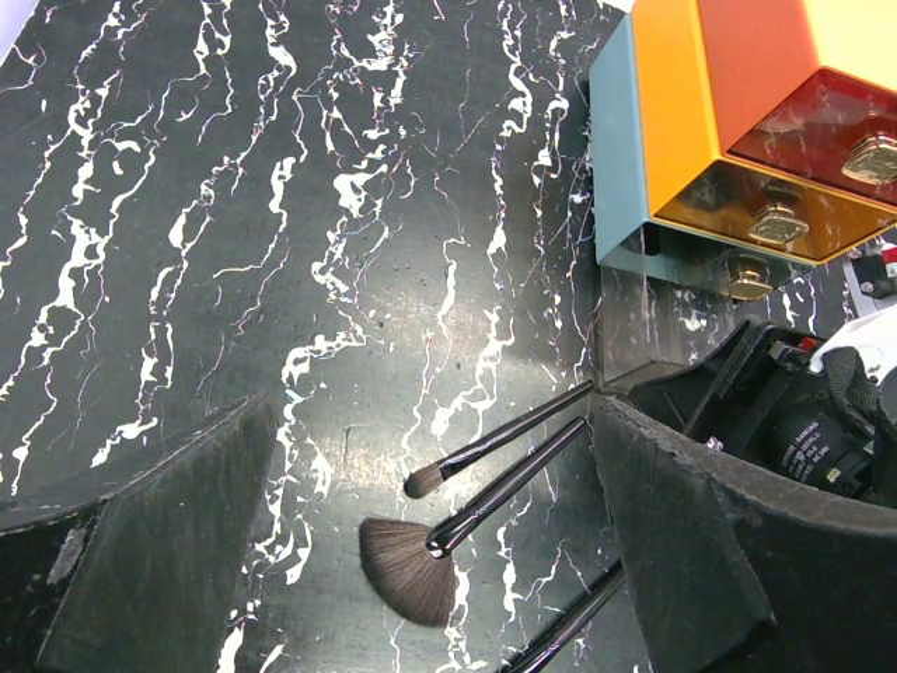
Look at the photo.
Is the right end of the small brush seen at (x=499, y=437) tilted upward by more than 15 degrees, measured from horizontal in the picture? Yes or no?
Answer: yes
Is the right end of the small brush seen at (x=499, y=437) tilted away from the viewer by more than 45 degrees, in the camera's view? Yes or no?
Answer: no
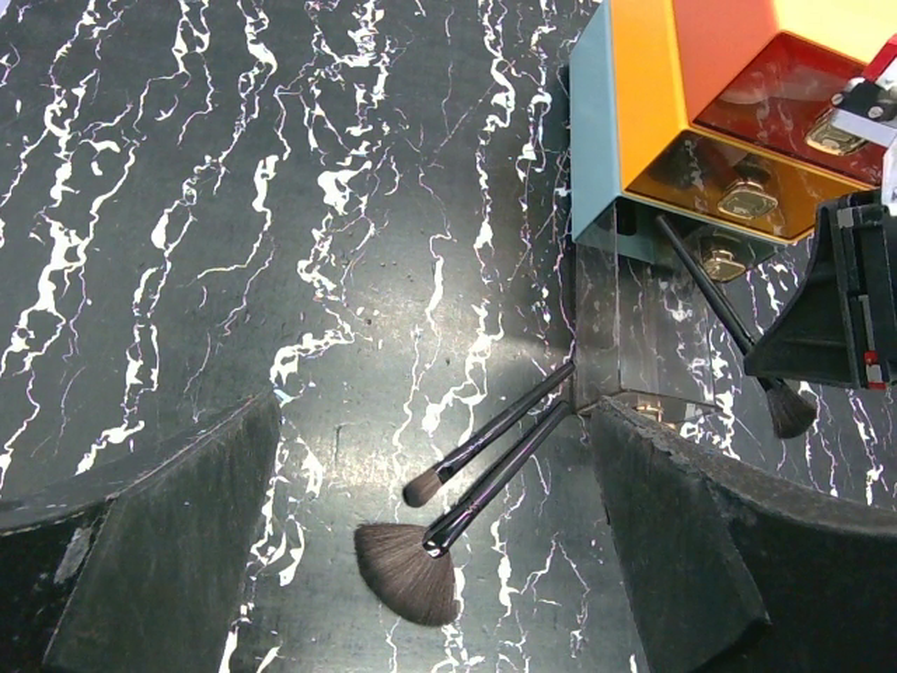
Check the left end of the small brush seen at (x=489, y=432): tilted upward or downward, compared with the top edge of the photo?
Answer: down
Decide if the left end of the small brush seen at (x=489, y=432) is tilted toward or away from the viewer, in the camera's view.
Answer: toward
